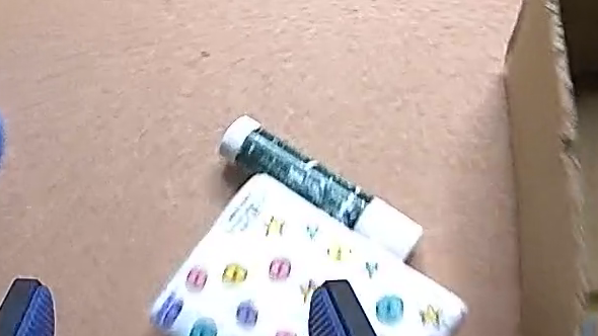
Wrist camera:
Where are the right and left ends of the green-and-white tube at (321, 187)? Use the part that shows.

(416, 244) and (226, 130)

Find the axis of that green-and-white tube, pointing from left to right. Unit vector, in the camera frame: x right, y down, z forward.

(0.83, 0.49, -0.27)

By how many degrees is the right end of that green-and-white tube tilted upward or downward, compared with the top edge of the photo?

31° down.

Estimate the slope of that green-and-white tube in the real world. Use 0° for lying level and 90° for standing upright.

1°.

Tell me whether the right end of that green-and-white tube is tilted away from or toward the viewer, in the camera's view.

Toward.

